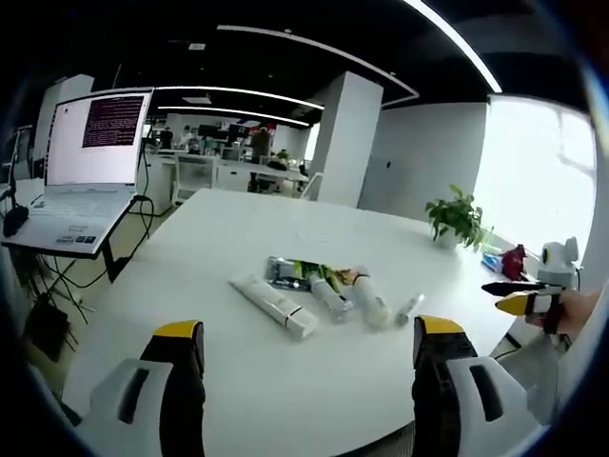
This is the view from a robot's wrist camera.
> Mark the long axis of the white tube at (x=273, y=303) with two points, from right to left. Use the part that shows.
(x=312, y=331) and (x=236, y=273)
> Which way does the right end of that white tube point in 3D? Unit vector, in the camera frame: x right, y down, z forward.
(0.73, 0.25, -0.63)
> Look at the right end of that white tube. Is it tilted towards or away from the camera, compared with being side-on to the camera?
towards
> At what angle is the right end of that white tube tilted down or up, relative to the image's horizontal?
down by 37°
